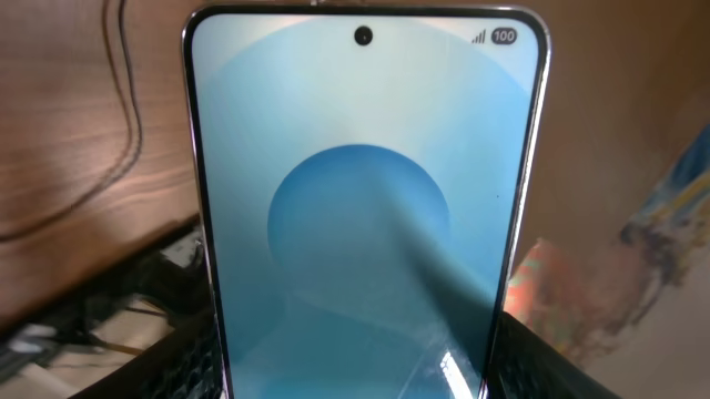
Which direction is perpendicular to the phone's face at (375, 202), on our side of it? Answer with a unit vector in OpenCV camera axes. [-0.02, 0.29, -0.96]
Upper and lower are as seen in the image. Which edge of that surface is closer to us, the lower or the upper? upper
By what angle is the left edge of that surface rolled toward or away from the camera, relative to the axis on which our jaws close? away by 1 degree
